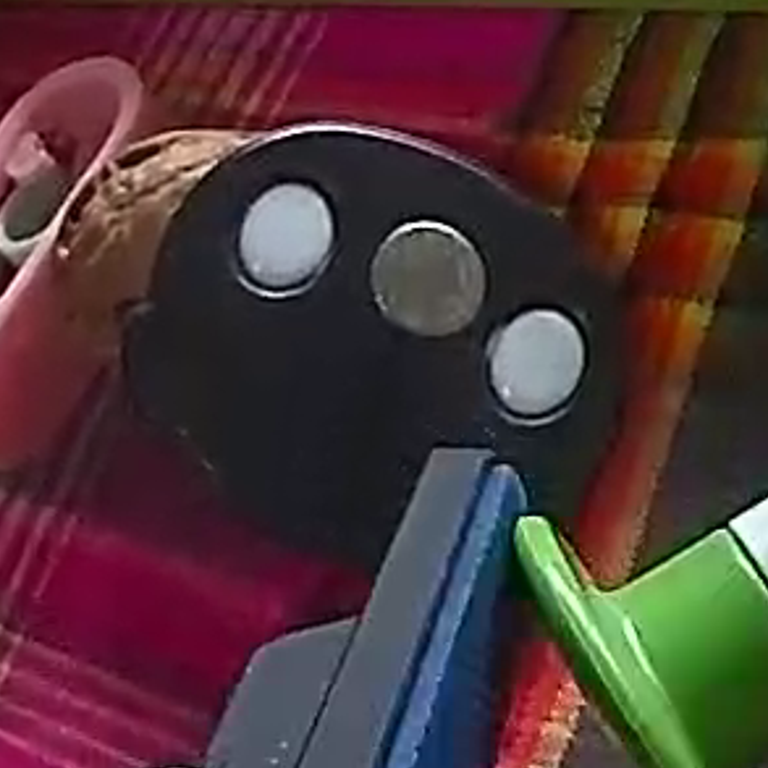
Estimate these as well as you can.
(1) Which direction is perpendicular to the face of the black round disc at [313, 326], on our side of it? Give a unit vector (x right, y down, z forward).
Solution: (-0.04, -0.11, -0.99)
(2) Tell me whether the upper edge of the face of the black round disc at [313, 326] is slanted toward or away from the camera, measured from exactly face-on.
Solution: Away
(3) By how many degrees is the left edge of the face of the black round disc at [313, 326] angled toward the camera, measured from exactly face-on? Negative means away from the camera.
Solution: -5
